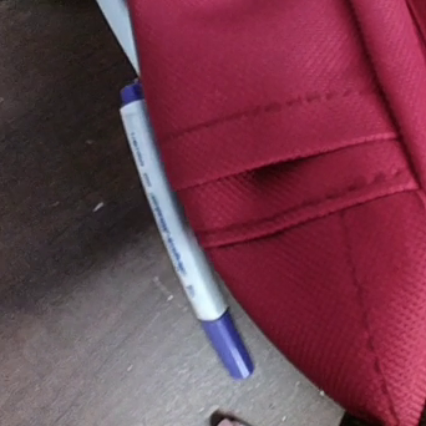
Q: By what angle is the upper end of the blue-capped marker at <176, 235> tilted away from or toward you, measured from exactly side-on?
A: toward me by 10°
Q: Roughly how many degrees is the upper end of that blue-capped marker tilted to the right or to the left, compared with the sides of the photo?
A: to the left by 24°
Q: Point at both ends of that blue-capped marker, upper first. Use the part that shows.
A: <122, 87> and <249, 375>
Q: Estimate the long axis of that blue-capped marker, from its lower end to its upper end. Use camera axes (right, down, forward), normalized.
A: x=-0.38, y=-0.91, z=-0.14
